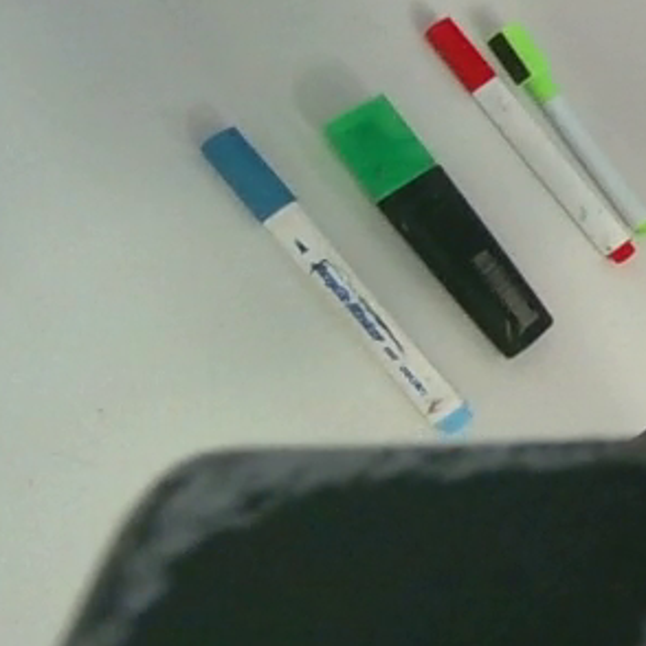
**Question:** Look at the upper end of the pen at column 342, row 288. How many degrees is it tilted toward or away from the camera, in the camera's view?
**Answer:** Away from the camera by 1°.

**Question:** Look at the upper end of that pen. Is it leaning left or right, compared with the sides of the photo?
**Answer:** Left.

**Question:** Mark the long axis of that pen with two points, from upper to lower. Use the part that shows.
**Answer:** column 214, row 134 and column 460, row 431

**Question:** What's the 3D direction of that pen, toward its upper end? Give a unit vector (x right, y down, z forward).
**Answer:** x=-0.60, y=-0.80, z=0.00

